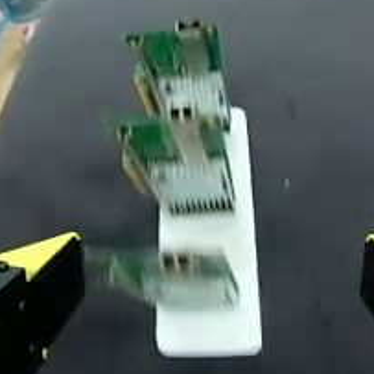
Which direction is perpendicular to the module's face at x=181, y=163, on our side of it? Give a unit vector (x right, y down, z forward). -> x=-0.02, y=0.87, z=-0.48
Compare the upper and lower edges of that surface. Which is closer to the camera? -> Upper.
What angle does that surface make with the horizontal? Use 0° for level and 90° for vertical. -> 87 degrees.
